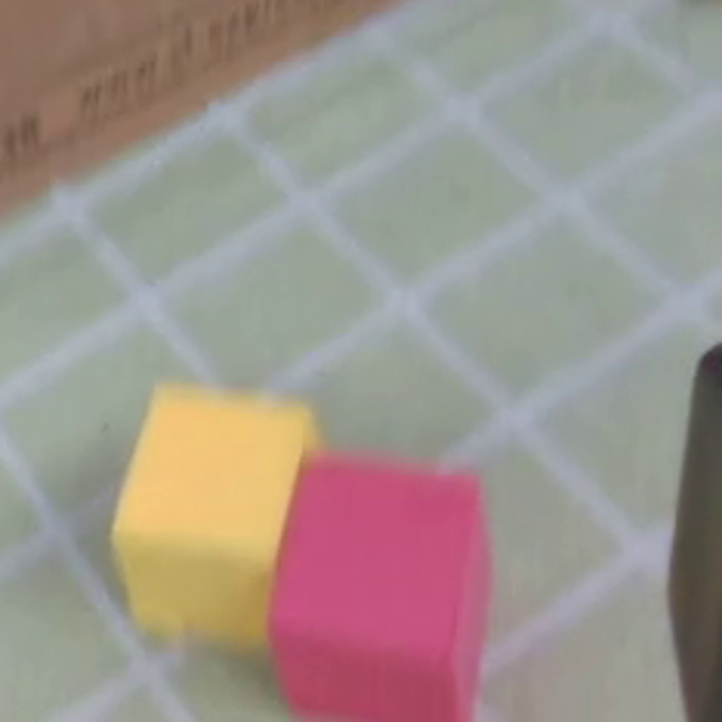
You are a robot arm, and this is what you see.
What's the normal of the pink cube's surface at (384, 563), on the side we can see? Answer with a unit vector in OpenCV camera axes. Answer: x=-0.12, y=-0.56, z=-0.82
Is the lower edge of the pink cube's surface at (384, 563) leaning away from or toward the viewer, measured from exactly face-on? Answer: Toward
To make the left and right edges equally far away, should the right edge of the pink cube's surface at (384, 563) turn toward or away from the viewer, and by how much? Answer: Turn it away from the viewer by 7°
